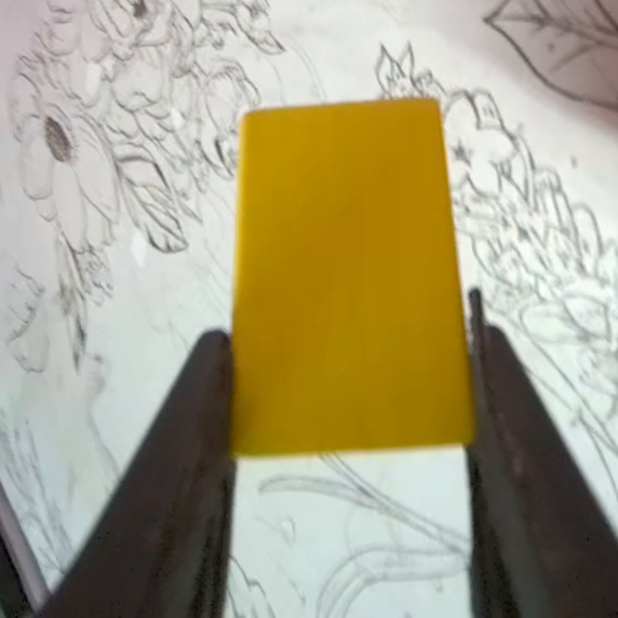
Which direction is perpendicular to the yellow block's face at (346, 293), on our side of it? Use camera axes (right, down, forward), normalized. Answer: x=-0.14, y=-0.15, z=-0.98
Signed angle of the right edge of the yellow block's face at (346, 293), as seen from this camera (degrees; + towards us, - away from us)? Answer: 6
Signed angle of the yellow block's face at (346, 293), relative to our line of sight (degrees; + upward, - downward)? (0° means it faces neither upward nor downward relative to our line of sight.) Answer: 10
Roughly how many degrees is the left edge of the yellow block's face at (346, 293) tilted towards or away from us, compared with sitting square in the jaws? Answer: Away by 6°.
